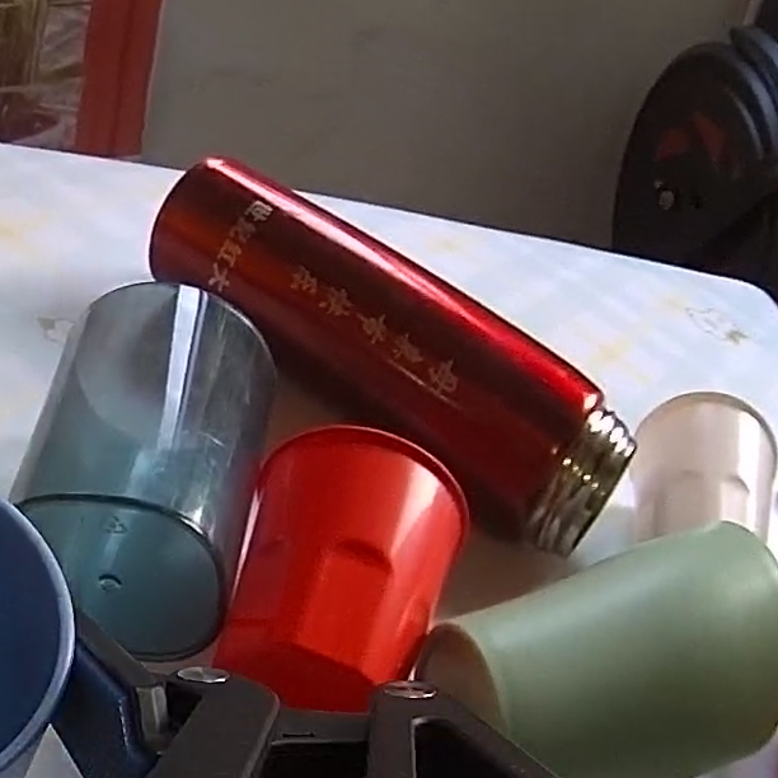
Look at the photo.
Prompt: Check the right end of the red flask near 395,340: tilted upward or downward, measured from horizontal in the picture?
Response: down

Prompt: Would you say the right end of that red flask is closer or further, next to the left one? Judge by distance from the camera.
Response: closer

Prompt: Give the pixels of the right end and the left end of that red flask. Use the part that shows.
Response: 606,503 and 169,194

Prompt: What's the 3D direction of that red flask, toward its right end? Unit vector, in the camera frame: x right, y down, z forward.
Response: x=0.79, y=0.54, z=-0.29

